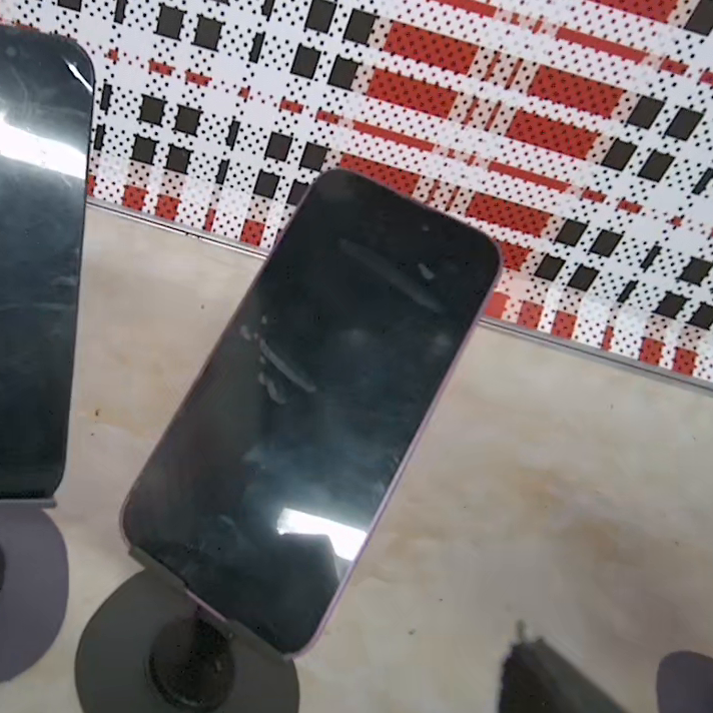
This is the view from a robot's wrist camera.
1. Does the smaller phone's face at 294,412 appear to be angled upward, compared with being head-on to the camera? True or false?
True.
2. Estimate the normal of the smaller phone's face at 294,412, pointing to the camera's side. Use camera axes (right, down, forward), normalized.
[0.09, -0.25, -0.96]
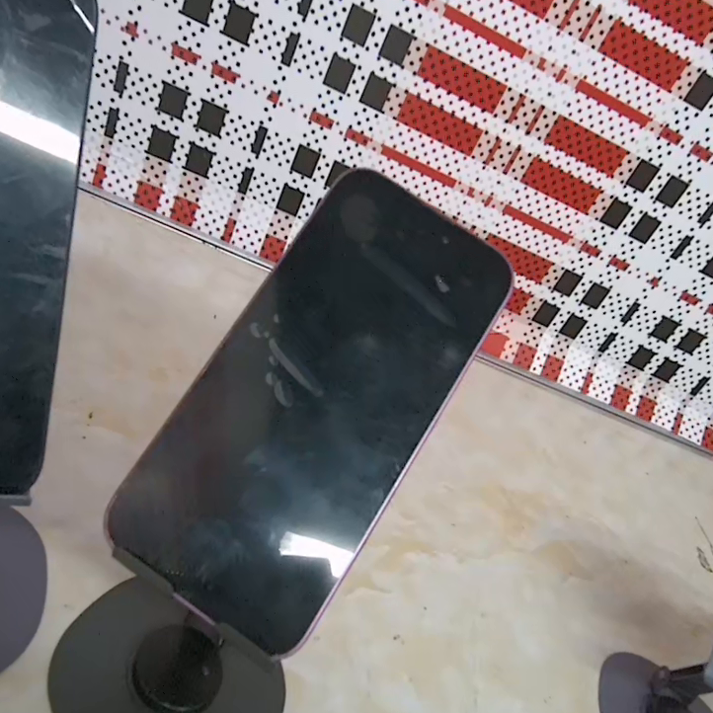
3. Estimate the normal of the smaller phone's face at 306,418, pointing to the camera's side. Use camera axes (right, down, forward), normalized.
[0.10, -0.30, -0.95]
